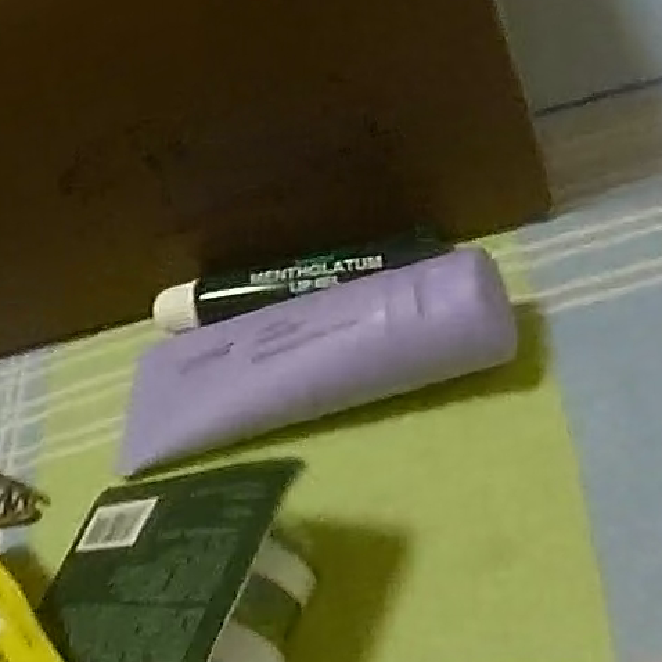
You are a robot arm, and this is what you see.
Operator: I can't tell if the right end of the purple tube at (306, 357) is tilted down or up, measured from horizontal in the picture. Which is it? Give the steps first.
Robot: Ends: right (508, 297); left (104, 420)
Result: Up.
